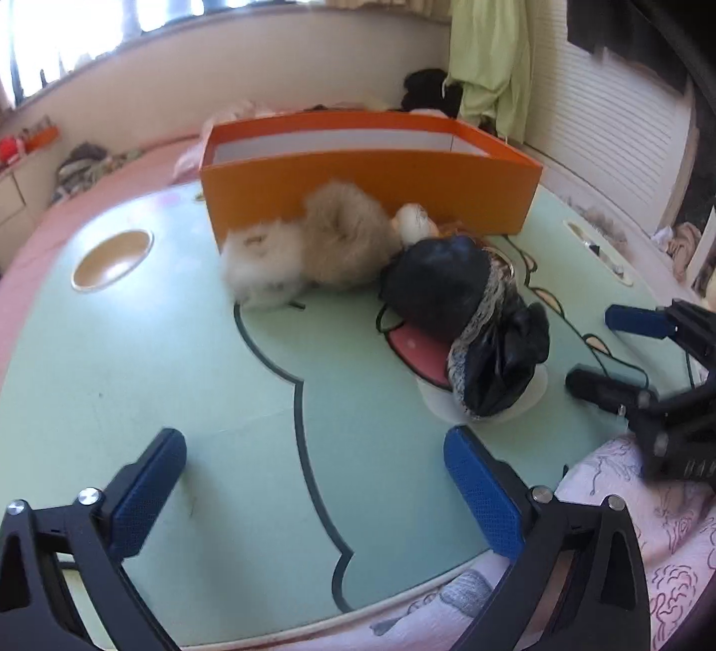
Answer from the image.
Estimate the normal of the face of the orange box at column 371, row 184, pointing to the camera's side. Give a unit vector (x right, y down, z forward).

x=0.31, y=0.76, z=-0.57

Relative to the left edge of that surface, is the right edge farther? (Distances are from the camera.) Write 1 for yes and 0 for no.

1

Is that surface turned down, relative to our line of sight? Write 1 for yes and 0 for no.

1

